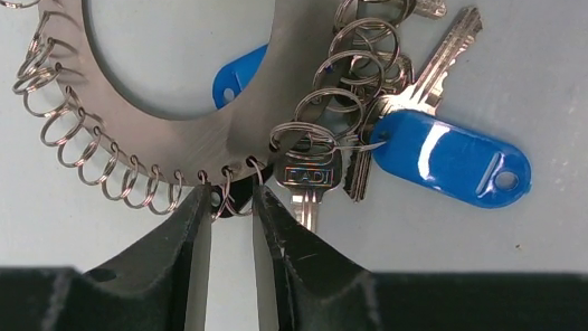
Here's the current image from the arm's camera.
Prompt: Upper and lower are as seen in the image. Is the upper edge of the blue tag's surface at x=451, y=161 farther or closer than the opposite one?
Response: Closer

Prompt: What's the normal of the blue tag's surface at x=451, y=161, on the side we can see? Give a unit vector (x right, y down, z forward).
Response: x=-0.19, y=0.26, z=-0.95

